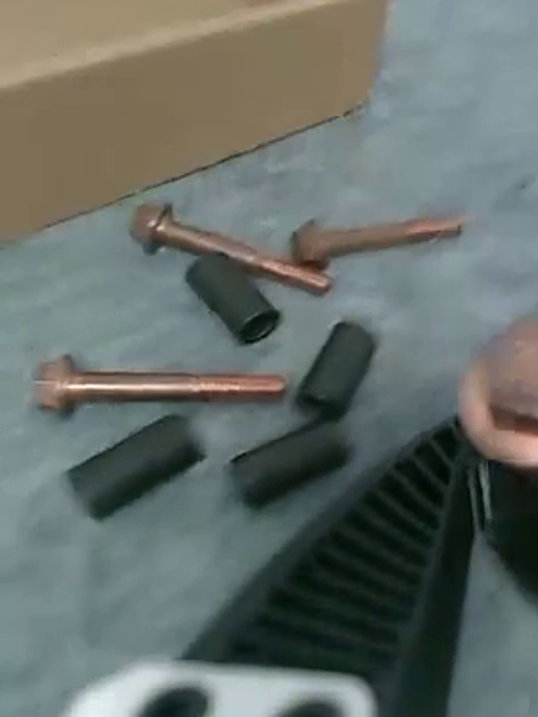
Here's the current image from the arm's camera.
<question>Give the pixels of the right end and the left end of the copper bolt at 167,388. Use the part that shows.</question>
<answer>286,389 and 34,386</answer>
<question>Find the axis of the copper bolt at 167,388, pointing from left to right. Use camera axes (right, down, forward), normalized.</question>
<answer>(1.00, 0.04, 0.09)</answer>
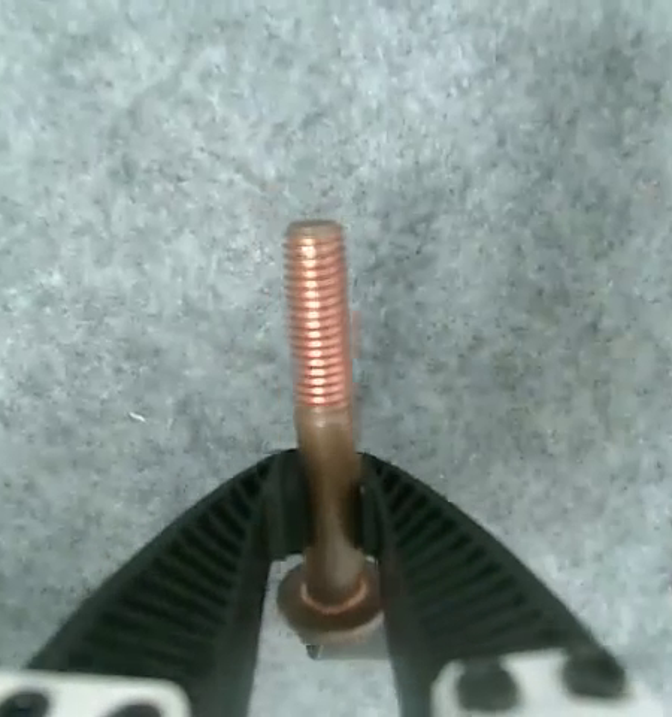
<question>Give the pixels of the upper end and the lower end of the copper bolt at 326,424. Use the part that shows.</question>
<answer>315,221 and 337,640</answer>
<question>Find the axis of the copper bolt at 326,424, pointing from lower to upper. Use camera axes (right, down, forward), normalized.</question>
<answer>(-0.05, -0.97, -0.24)</answer>
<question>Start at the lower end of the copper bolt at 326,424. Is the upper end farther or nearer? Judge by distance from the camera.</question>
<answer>nearer</answer>
